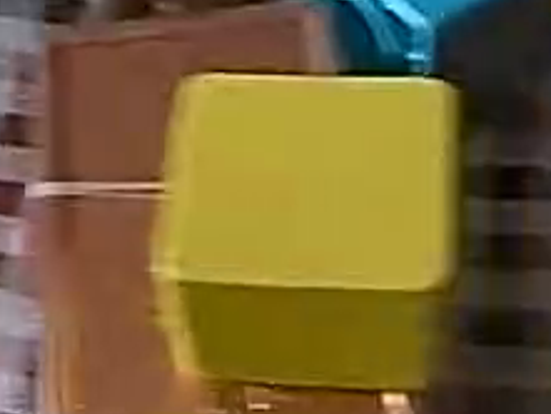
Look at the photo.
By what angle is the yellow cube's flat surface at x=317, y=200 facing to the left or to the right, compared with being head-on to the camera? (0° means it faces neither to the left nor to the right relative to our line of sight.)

3 degrees left

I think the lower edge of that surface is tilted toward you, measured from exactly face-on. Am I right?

Yes

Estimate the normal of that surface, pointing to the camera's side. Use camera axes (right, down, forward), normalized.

[-0.06, -0.55, -0.83]

